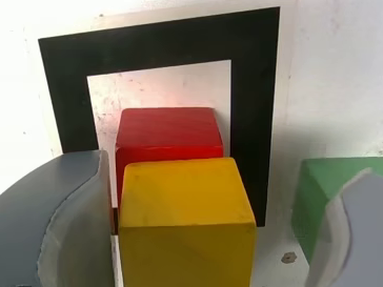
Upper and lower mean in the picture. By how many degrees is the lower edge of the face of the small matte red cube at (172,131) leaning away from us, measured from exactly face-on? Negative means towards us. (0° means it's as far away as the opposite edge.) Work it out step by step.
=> Normal (right, down, forward): (0.02, -0.90, -0.44)
Result: -65
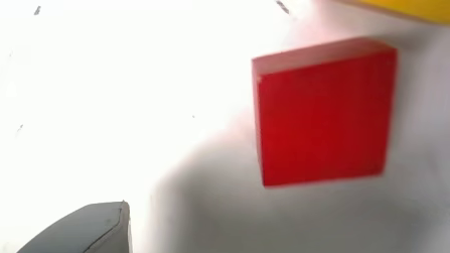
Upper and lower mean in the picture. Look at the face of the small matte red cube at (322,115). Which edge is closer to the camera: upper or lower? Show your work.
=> Normal (right, down, forward): (0.03, 0.27, -0.96)
Result: Upper
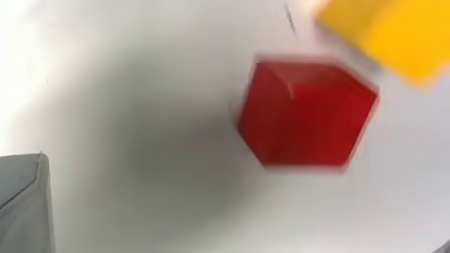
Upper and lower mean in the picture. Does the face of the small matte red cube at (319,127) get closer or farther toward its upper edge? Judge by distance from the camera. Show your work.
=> Normal (right, down, forward): (0.33, 0.47, -0.82)
Result: Closer
